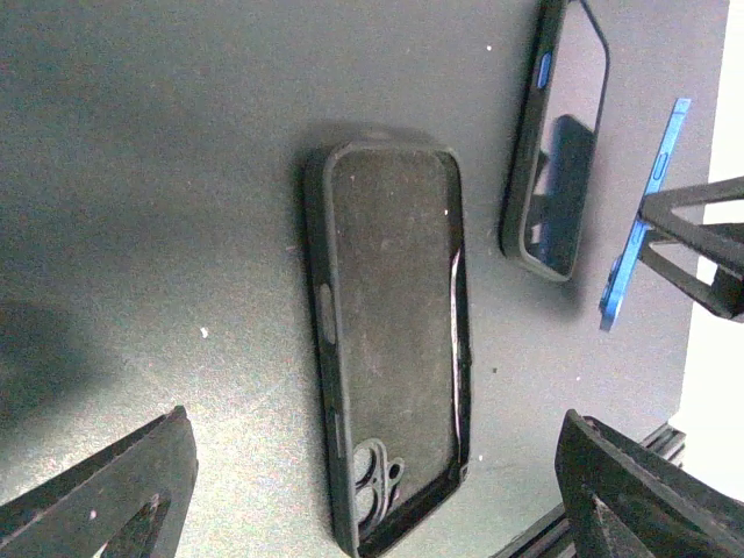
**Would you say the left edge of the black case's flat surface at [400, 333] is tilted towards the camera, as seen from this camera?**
Yes

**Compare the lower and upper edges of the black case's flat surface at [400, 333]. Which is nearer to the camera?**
Upper

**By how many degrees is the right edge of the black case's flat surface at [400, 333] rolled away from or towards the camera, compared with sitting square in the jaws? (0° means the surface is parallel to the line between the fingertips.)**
46 deg away

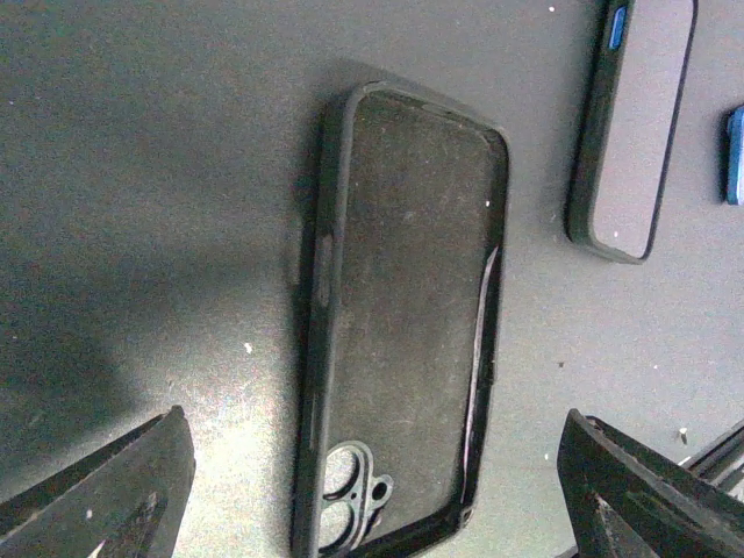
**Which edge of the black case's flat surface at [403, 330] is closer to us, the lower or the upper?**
Upper

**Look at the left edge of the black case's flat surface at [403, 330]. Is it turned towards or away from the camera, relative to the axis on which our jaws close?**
Towards

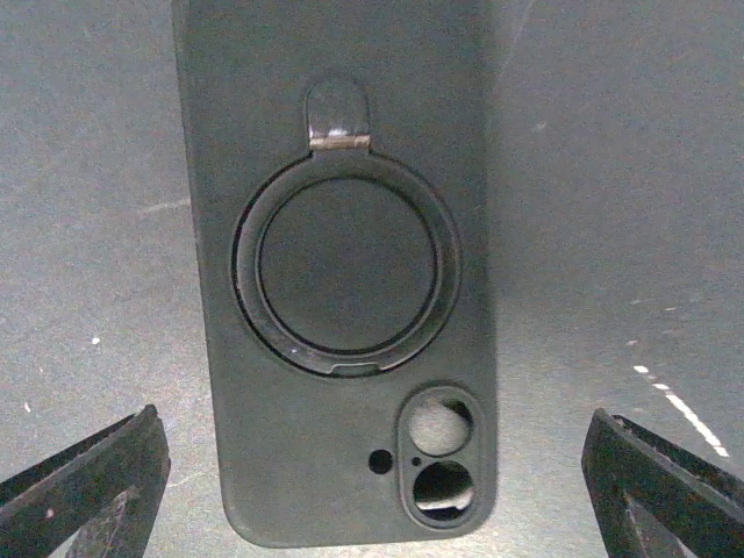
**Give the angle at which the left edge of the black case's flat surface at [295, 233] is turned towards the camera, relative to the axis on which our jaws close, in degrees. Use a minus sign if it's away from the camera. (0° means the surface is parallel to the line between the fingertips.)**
2

